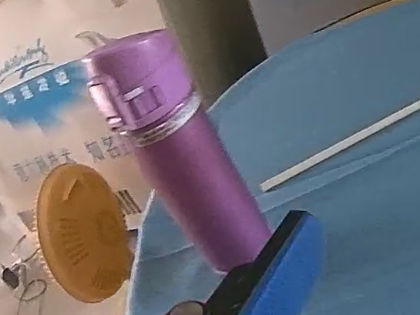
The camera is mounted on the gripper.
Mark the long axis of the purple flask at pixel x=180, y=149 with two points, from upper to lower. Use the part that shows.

x=122, y=32 and x=252, y=260

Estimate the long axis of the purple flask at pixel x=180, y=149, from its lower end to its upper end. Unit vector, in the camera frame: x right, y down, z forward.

[-0.45, -0.76, -0.48]

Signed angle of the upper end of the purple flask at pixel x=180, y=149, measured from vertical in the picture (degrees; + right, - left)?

-30

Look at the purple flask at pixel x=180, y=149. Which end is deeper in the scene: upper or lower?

Lower

